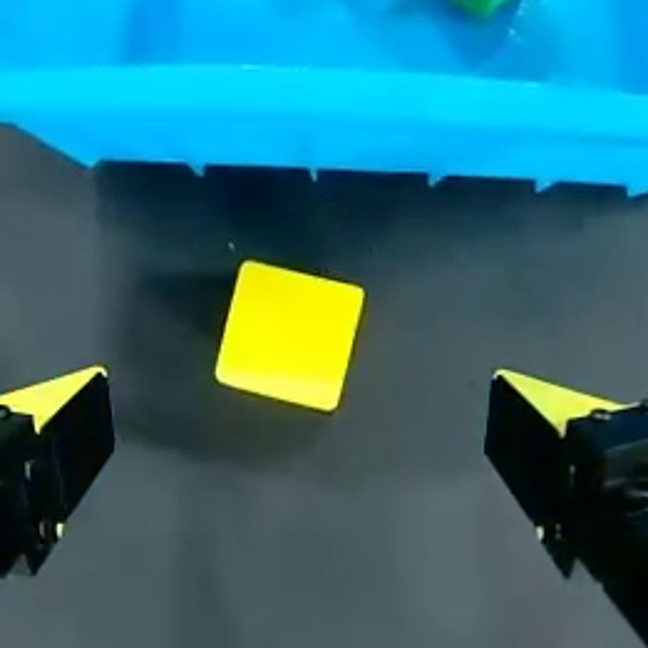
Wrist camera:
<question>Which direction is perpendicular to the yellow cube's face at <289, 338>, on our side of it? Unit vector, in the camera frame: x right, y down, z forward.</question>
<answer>x=0.00, y=0.02, z=-1.00</answer>
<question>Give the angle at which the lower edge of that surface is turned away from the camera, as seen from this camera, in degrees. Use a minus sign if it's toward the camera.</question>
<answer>3</answer>
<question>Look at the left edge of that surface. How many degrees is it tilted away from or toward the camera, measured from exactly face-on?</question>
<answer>4 degrees away</answer>
